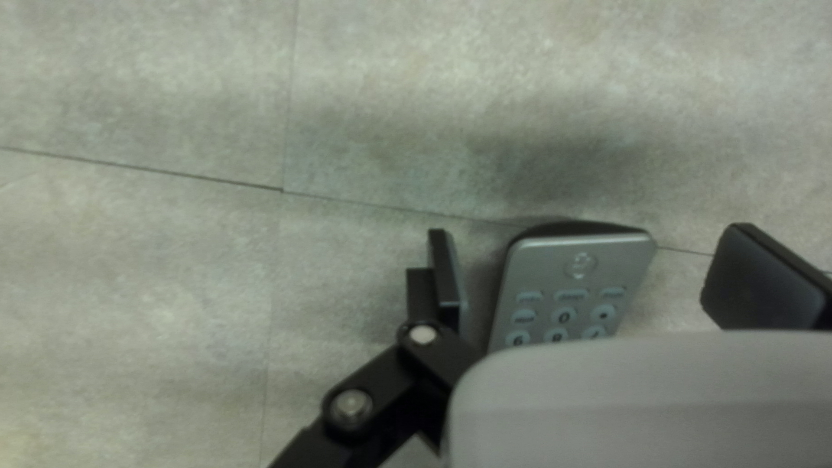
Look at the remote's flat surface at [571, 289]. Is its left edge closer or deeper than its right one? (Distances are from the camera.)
Closer
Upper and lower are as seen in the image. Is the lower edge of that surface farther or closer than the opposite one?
Farther
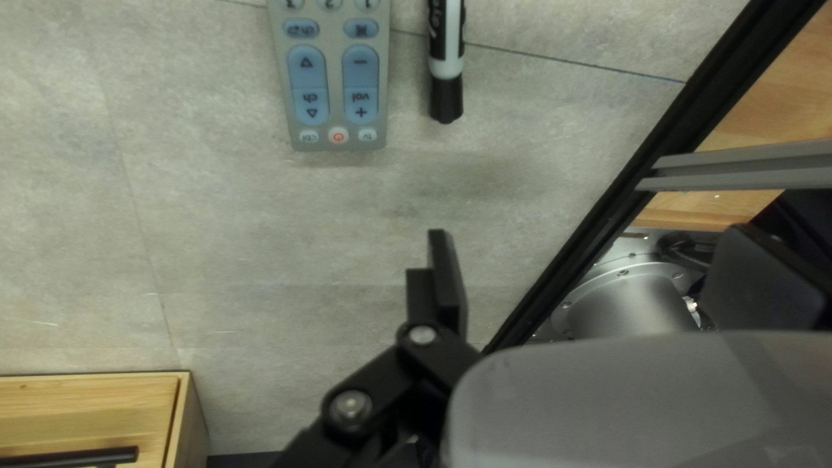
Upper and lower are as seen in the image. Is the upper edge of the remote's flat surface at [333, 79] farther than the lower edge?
No
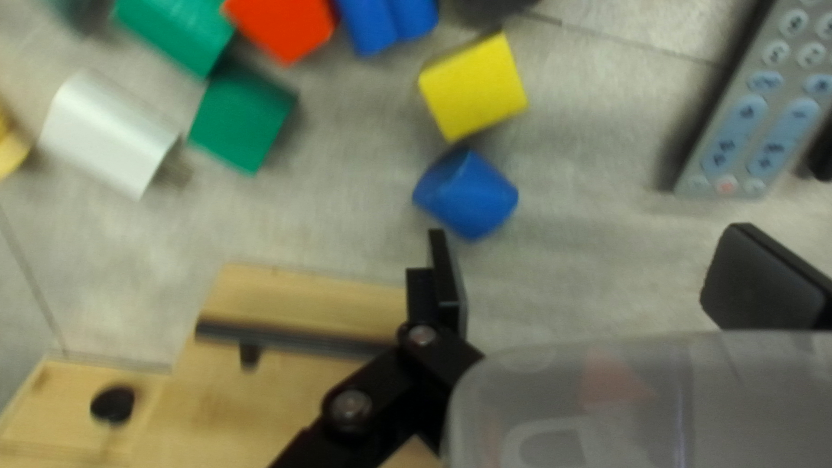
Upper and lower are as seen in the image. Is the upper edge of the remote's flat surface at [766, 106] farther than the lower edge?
No
